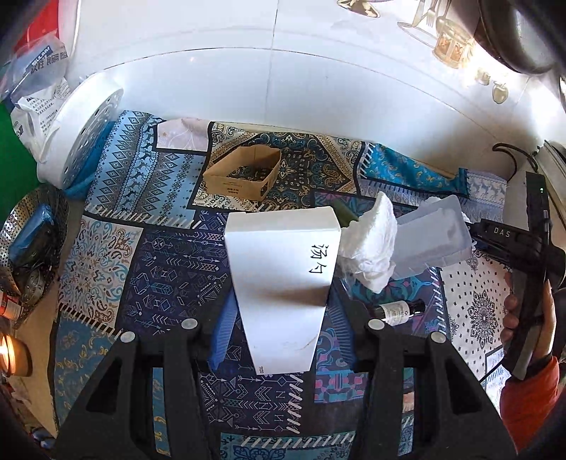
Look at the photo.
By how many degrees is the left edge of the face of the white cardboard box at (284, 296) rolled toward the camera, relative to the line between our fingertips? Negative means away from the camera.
3
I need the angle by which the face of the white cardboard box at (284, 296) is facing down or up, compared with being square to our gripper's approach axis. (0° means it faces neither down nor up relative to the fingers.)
16° down.
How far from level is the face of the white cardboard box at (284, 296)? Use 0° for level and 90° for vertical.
63°.
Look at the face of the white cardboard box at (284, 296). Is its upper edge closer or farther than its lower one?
Closer.
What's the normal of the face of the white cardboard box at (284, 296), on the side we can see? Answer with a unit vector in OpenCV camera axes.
[0.07, 0.52, -0.85]
